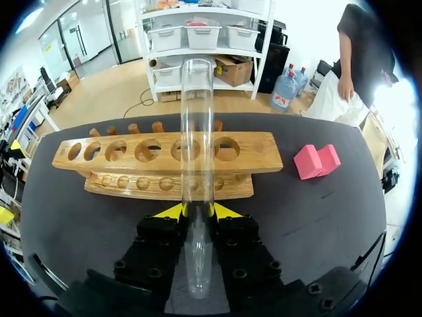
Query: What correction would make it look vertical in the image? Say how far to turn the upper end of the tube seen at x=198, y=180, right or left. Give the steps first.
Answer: Ends: upper x=199, y=59; lower x=199, y=298
Result: 0°
